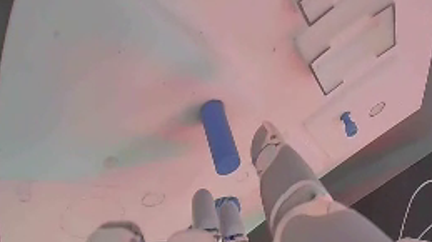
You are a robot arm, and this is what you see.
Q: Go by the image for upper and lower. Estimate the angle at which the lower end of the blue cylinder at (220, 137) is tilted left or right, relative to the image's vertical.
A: Right by 17 degrees
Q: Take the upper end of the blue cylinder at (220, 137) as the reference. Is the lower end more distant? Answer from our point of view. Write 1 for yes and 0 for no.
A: 0
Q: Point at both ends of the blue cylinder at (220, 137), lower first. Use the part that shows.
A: (231, 172) and (209, 100)
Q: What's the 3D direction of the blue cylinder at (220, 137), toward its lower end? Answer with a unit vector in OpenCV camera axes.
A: [0.27, 0.70, -0.66]
